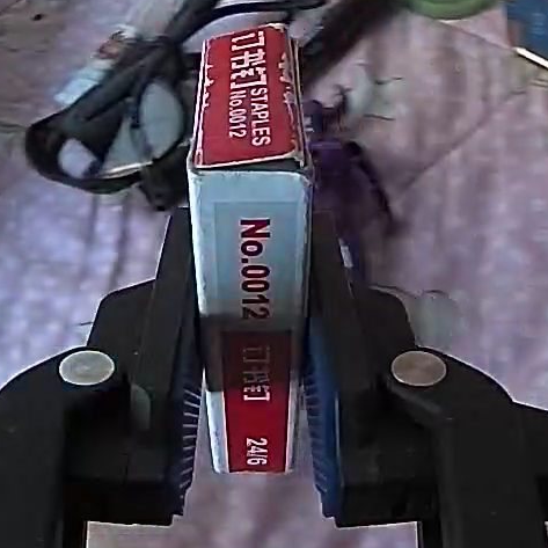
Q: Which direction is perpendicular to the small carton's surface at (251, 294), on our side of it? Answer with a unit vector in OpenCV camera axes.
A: (0.03, 0.66, -0.75)
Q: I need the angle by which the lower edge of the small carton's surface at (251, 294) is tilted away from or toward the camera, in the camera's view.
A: Away by 43 degrees.
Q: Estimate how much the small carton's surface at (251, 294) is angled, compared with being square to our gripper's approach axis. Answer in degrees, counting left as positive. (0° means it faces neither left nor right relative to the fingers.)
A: 0
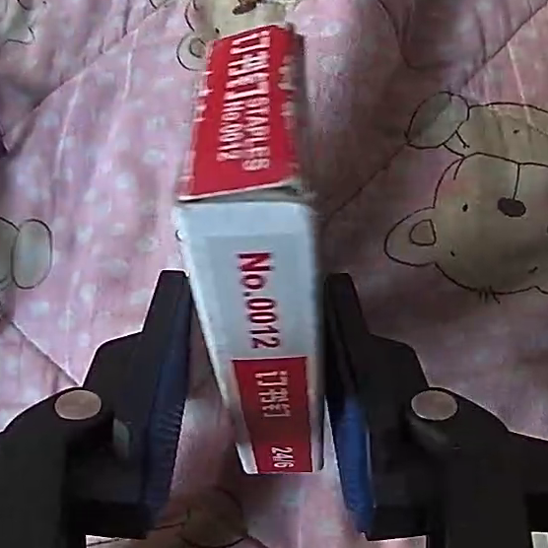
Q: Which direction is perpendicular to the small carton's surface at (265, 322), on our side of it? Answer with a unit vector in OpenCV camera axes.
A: (-0.01, 0.69, -0.72)
